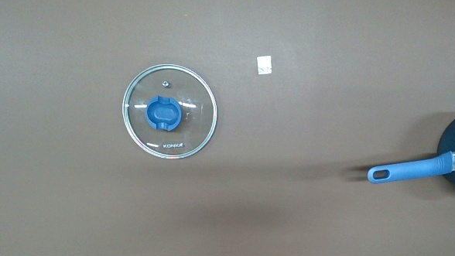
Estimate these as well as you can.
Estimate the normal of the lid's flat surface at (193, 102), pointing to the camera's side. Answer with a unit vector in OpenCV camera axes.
(-0.05, 0.09, -0.99)
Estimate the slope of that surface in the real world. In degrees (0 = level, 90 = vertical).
1 degree
